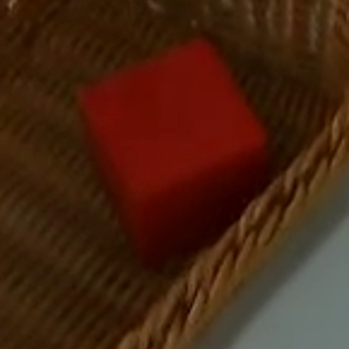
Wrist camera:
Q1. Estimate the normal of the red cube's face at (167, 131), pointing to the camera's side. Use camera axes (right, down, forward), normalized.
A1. (-0.10, -0.59, -0.80)

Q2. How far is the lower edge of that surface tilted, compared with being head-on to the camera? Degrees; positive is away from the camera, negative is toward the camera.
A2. -38

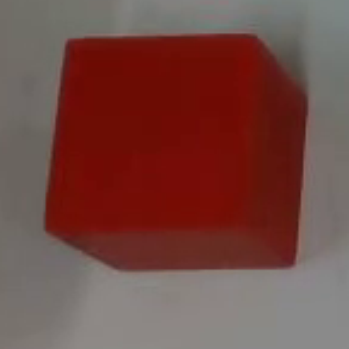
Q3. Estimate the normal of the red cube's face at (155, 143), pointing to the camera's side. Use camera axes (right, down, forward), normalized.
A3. (-0.31, -0.28, -0.91)

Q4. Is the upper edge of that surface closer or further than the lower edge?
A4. Further.

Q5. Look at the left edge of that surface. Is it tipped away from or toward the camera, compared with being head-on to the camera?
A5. Away.

